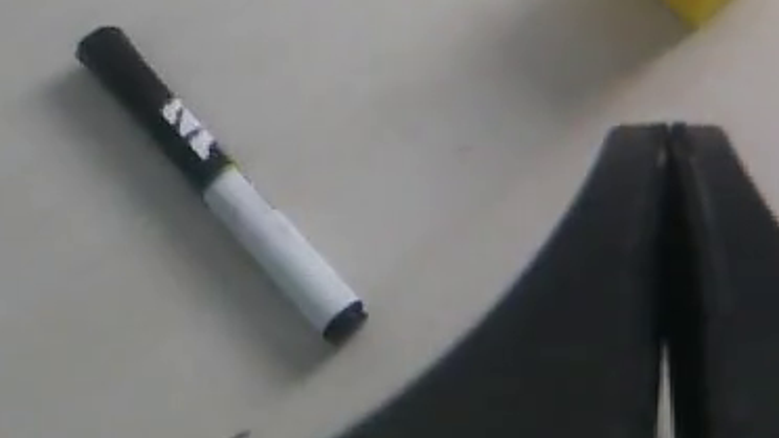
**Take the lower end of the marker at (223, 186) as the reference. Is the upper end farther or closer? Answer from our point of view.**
Farther

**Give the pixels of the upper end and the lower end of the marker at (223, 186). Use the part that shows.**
(90, 34) and (352, 334)

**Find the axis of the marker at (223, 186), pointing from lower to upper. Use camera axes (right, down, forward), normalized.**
x=-0.66, y=-0.72, z=0.21

